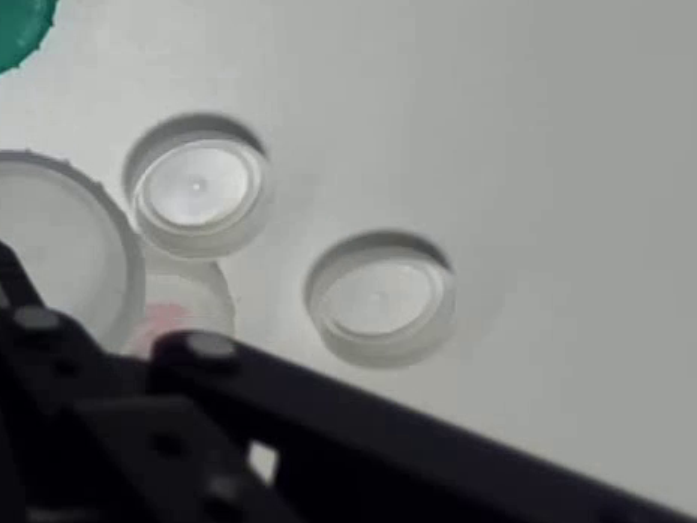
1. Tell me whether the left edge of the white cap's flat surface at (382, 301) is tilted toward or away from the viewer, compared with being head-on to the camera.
toward
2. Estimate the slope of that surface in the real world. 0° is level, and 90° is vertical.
1°
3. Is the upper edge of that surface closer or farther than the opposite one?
closer
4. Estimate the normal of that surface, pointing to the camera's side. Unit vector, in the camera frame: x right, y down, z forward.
x=0.33, y=0.52, z=-0.79
